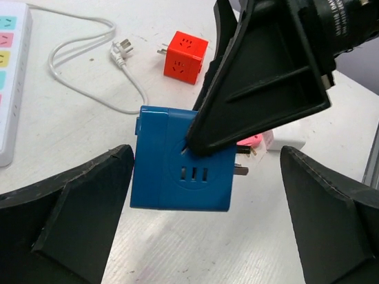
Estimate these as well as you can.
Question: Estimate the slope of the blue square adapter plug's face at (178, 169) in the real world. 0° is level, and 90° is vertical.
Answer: 37 deg

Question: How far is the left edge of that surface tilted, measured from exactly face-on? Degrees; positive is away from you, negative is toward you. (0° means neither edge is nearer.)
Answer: -1

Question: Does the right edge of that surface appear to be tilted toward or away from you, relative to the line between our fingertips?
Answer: away

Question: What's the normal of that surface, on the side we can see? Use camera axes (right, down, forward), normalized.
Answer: (0.07, 0.06, -1.00)

